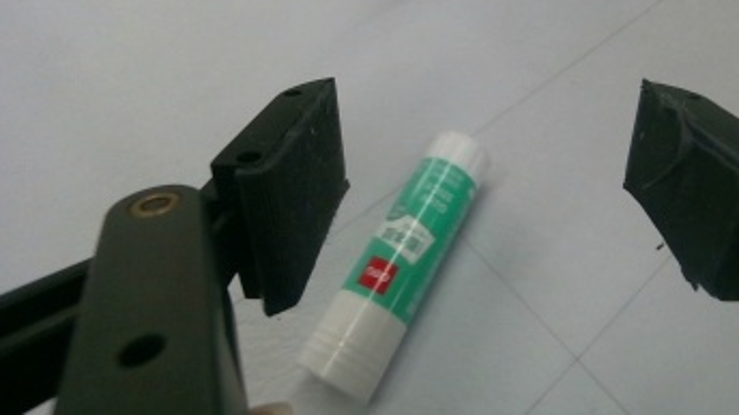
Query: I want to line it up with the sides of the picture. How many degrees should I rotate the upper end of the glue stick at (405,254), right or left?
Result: Turn it 29° left.
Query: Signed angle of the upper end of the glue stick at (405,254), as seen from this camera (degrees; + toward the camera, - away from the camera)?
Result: -17
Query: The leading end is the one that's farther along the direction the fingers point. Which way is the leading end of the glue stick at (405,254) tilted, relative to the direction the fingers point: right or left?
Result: Right.
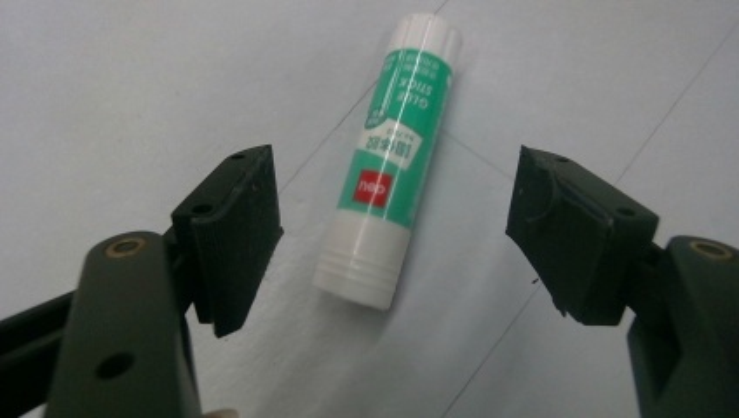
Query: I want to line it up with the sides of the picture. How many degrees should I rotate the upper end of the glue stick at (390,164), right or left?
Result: Turn it 16° left.
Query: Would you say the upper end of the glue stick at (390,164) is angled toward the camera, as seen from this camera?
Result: No.
